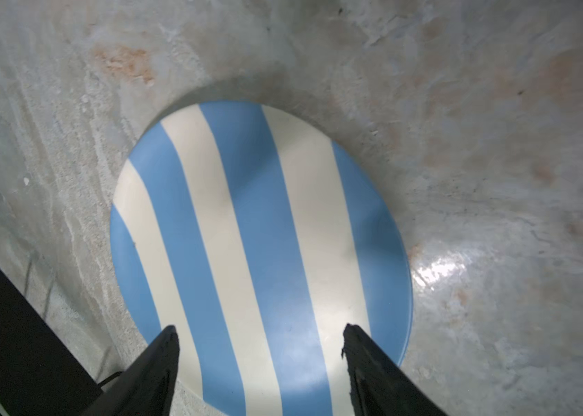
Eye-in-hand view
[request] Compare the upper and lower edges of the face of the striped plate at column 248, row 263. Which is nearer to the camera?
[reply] upper
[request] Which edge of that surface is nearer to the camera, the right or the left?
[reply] right
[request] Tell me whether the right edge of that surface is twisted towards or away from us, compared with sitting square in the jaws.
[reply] towards
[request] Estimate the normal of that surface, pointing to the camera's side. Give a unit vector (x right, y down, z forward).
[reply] (-0.22, 0.23, -0.95)
